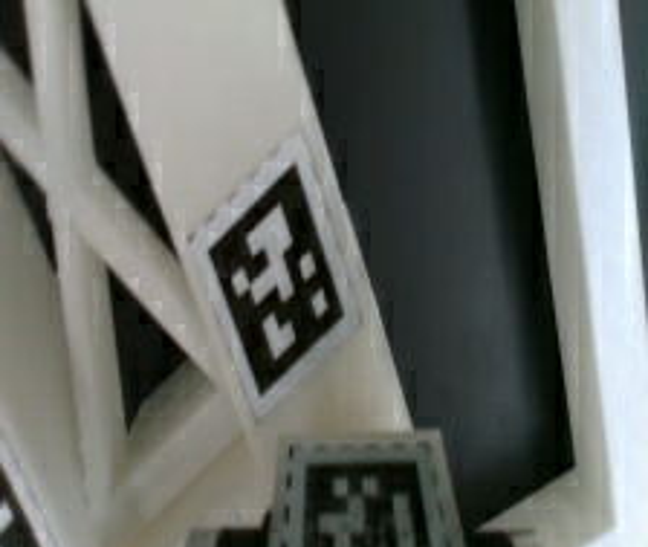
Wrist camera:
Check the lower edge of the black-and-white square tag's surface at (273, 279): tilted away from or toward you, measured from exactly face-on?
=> away
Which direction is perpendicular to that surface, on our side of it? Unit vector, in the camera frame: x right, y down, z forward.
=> (0.04, 0.23, -0.97)
